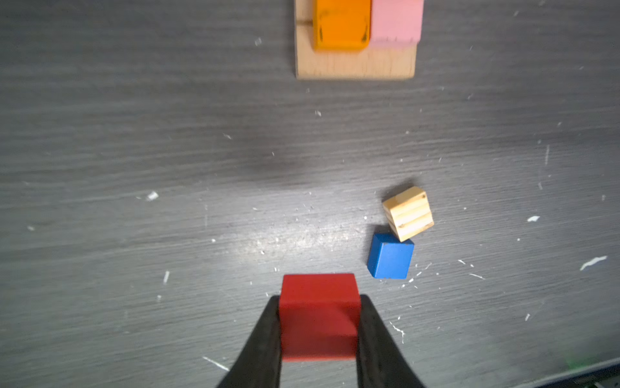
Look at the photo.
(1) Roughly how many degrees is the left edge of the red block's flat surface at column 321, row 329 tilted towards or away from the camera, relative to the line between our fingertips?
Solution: 1° towards
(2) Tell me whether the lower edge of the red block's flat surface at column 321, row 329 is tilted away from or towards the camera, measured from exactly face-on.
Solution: away
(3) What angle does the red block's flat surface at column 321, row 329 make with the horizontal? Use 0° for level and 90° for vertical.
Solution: 11°
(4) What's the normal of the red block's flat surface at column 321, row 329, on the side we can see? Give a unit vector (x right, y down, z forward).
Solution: x=-0.01, y=0.19, z=-0.98
